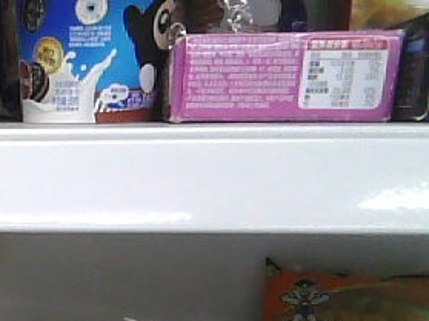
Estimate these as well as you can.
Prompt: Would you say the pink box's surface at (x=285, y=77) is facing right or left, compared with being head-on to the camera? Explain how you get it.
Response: Normal (right, down, forward): [0.11, 0.04, -0.99]
Result: right

